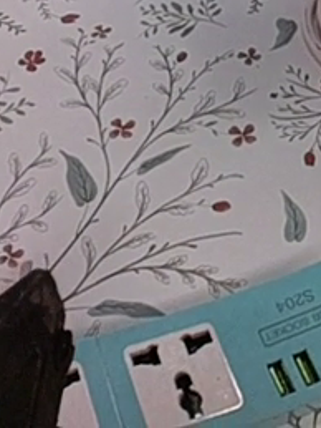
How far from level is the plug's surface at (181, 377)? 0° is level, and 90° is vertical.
1°
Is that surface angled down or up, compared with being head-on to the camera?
up
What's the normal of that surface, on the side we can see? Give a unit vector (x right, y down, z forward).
[-0.15, -0.48, -0.87]
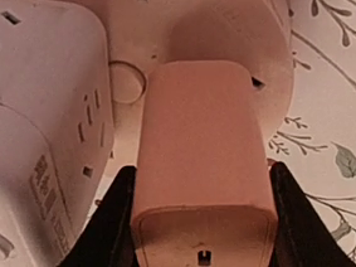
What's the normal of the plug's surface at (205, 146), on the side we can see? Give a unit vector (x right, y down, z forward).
[-0.02, -0.66, -0.75]
